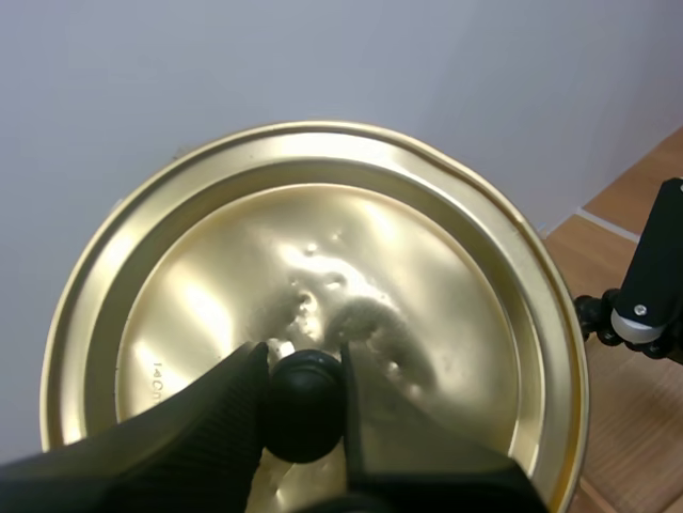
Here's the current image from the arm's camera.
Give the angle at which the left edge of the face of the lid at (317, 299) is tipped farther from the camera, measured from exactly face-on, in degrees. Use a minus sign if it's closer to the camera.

6

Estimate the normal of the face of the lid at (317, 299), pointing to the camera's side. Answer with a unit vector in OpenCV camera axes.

(-0.05, -0.08, -1.00)

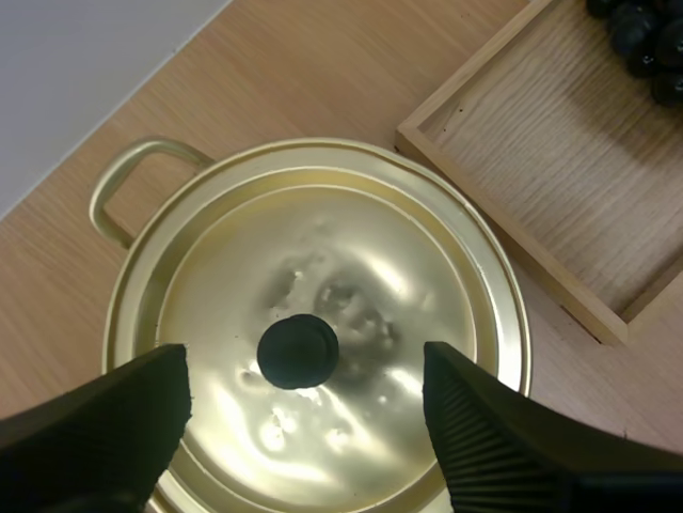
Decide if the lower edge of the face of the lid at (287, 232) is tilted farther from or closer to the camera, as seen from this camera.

closer to the camera

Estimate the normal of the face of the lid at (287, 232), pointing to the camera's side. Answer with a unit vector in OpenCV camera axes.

(-0.15, -0.15, -0.98)

